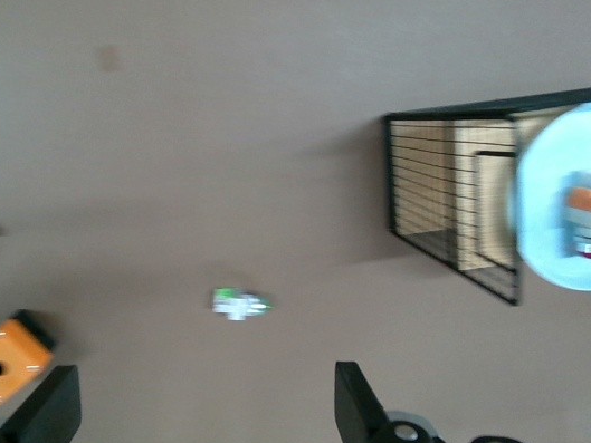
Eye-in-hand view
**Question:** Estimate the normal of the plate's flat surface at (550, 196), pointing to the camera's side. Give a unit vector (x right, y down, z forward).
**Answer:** (0.21, 0.23, -0.95)

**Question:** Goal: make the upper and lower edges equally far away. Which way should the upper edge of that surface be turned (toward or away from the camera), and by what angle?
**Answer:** turn it away from the camera by 14 degrees

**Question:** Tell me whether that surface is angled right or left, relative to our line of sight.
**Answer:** right

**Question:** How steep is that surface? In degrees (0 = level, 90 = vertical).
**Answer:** 1 degree

